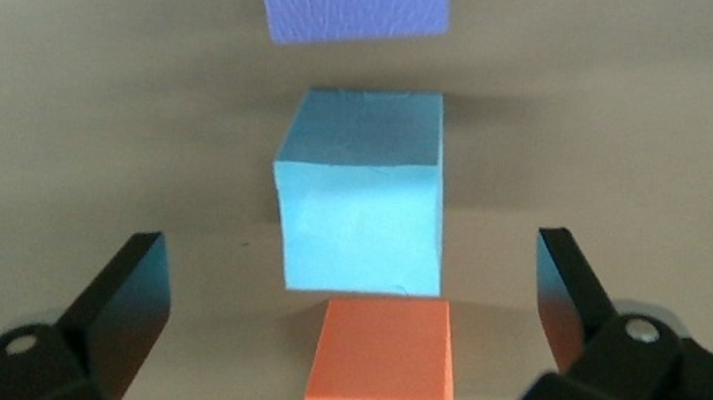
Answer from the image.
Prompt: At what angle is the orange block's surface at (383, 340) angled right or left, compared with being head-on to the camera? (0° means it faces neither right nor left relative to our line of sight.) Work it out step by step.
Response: Normal (right, down, forward): x=-0.08, y=-0.81, z=-0.58
Result: 5 degrees left

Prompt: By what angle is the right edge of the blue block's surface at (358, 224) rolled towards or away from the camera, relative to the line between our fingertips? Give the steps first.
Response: Normal (right, down, forward): x=-0.16, y=0.54, z=-0.83
Line between the fingertips: x=1.00, y=-0.01, z=-0.05
Result: 7 degrees towards the camera

